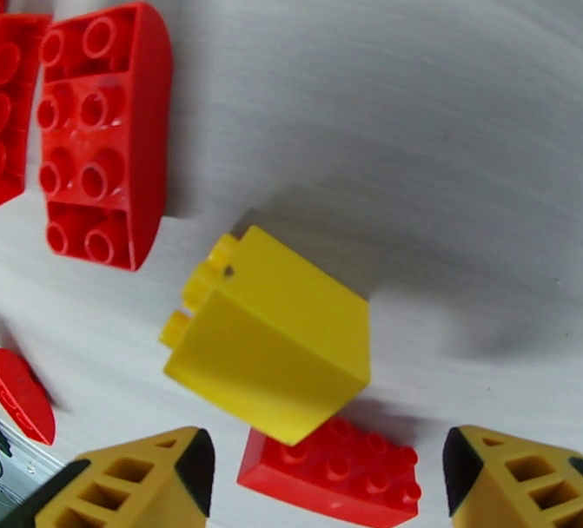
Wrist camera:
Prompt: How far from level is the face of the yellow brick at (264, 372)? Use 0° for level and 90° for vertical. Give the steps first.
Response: Normal (right, down, forward): [-0.16, 0.40, -0.90]
Up: [-0.16, 0.45, -0.88]
Result: 3 deg

